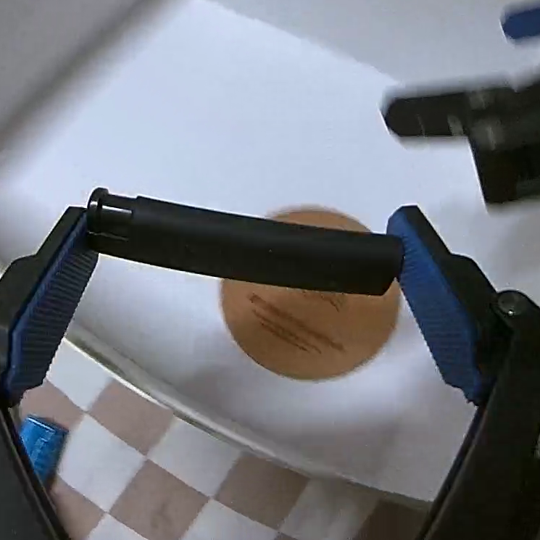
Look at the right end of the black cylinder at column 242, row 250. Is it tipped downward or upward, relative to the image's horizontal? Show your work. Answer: Ends: right column 402, row 269; left column 84, row 219
Result: Down
